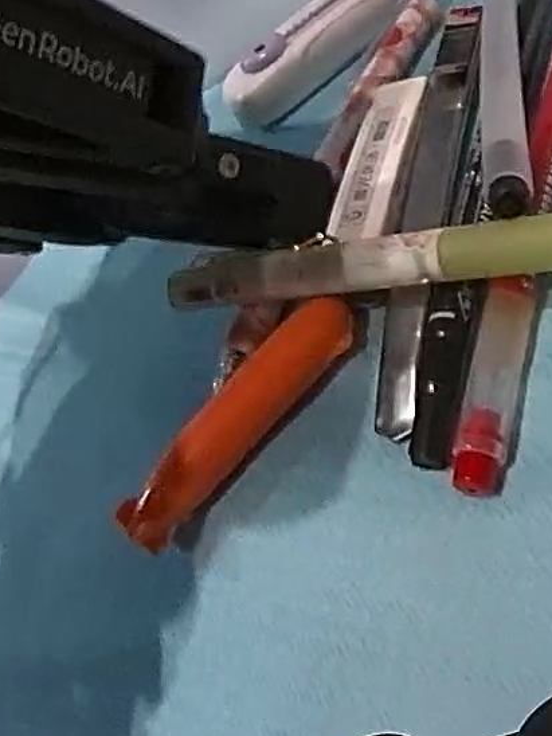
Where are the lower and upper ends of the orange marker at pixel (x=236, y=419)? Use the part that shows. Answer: (x=134, y=541) and (x=346, y=302)
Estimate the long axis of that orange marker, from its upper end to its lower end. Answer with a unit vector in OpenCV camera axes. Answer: x=-0.71, y=0.70, z=0.00
